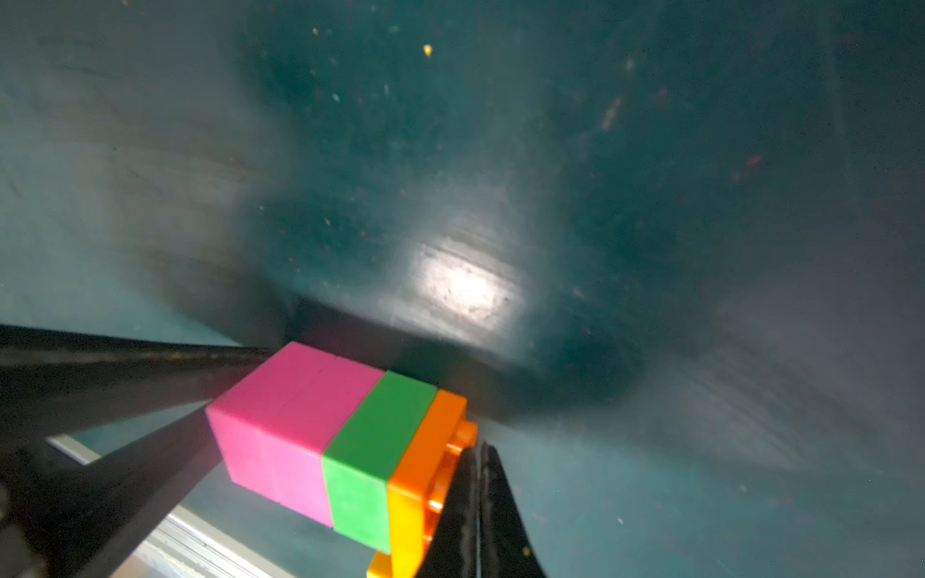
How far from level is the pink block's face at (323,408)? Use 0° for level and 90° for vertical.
86°

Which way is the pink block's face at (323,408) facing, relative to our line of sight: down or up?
up

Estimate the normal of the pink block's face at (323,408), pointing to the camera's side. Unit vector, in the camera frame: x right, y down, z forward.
x=0.11, y=-0.85, z=-0.52

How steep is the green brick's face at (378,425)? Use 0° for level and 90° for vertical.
84°

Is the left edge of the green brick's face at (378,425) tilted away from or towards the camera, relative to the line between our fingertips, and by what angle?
towards the camera by 5°

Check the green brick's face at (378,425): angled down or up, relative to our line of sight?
up

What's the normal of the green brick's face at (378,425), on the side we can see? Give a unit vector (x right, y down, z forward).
x=0.08, y=-0.84, z=-0.54

